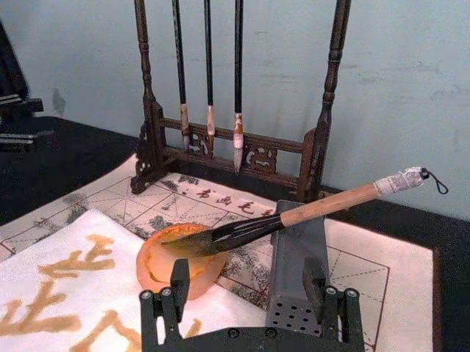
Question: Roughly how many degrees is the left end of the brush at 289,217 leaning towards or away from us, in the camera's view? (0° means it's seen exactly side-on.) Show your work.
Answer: Ends: left 165,256; right 430,172
Axis, right to left (right, down, forward): (-0.85, 0.35, 0.39)
Result: 20° away from us

